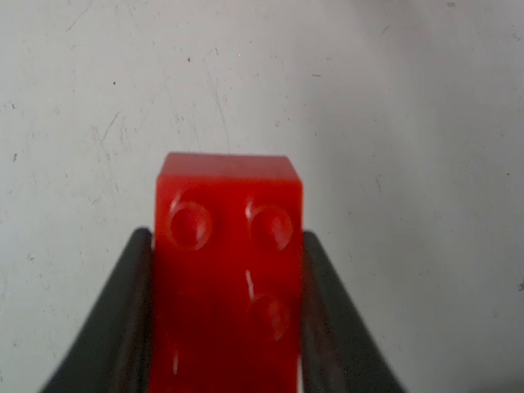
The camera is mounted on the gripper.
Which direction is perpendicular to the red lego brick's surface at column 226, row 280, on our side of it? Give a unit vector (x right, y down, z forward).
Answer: x=0.14, y=0.20, z=-0.97
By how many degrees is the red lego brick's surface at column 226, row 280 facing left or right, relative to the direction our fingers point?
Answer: 4° right
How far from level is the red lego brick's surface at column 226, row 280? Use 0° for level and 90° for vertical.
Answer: 12°
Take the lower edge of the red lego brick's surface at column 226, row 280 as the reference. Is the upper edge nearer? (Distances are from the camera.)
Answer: yes
